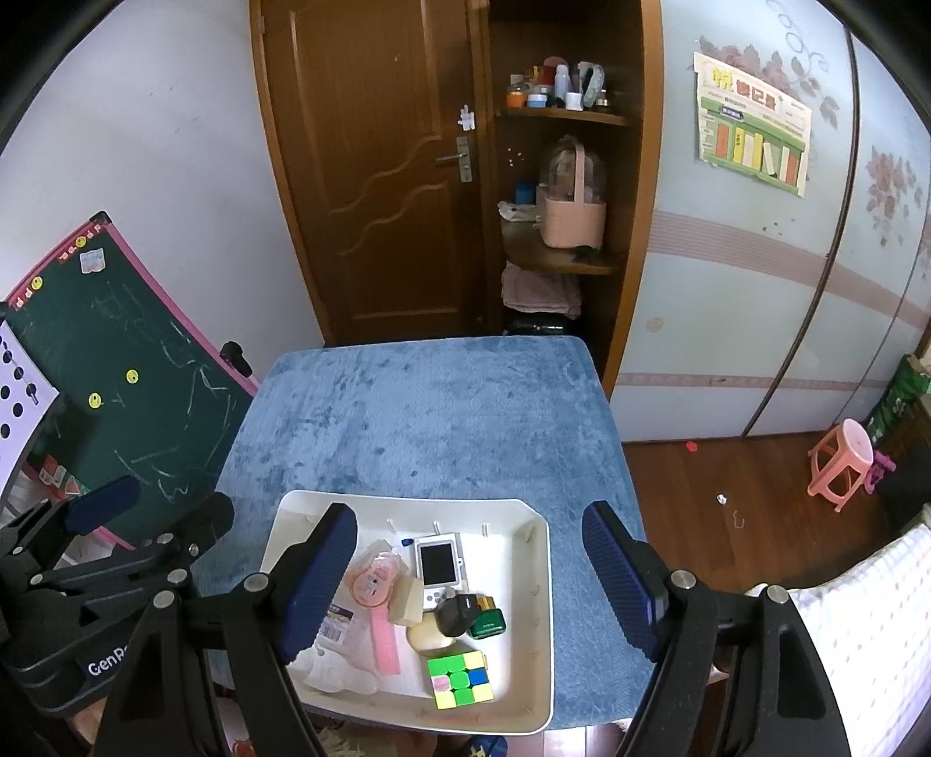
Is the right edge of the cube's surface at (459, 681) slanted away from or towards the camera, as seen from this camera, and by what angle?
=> 6° towards the camera
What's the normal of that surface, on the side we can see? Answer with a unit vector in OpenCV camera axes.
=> x=-0.09, y=-0.74, z=-0.67
